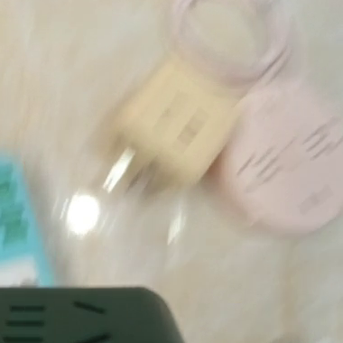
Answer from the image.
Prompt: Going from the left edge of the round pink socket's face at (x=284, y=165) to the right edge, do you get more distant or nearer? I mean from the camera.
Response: more distant

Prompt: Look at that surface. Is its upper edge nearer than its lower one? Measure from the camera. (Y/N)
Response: N

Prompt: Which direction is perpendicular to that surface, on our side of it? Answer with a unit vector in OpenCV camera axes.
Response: x=0.36, y=-0.24, z=-0.90

